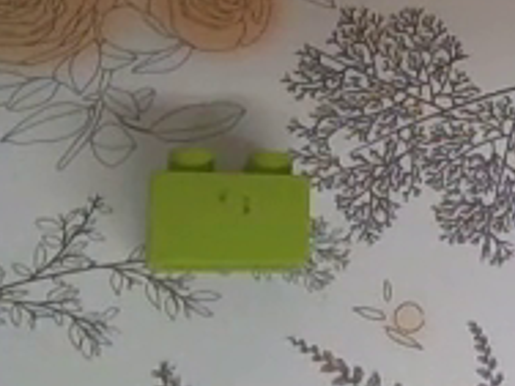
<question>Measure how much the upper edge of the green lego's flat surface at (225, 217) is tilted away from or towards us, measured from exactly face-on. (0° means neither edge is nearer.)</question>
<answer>away by 5°</answer>
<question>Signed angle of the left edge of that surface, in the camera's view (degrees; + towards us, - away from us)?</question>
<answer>2</answer>
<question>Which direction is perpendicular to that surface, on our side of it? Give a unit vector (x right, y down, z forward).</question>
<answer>[0.06, -0.11, -0.99]</answer>
